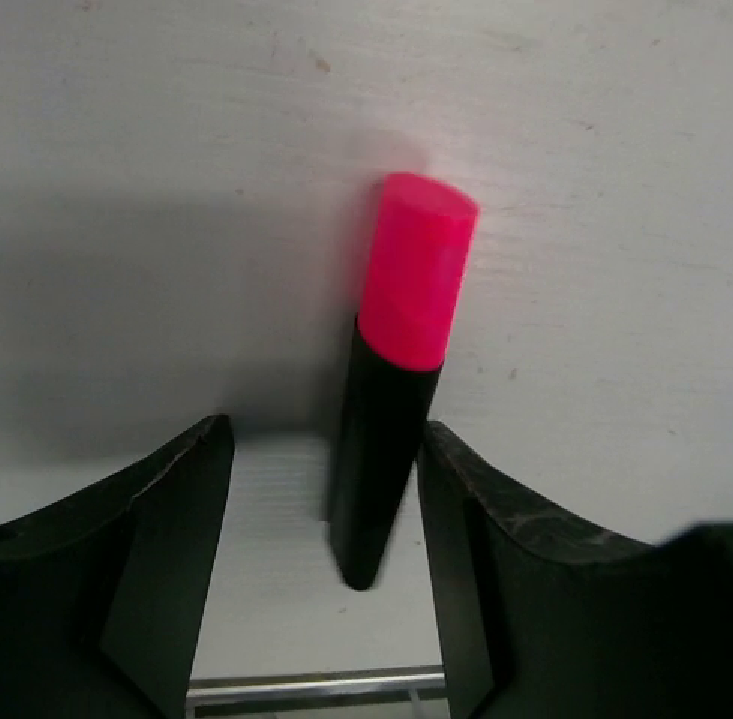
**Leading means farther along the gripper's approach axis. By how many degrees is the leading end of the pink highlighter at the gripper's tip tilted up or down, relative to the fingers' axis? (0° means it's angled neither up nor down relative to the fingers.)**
73 degrees up.

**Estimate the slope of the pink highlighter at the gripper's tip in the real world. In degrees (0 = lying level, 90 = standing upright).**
3 degrees.

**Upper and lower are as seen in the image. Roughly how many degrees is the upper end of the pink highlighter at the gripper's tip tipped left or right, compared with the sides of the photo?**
12 degrees right.

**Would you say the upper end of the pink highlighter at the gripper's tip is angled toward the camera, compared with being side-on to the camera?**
Yep.

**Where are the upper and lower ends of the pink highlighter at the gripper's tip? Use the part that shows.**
(432, 177) and (348, 587)

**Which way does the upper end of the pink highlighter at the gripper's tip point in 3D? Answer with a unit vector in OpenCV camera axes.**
(0.14, -0.83, -0.54)

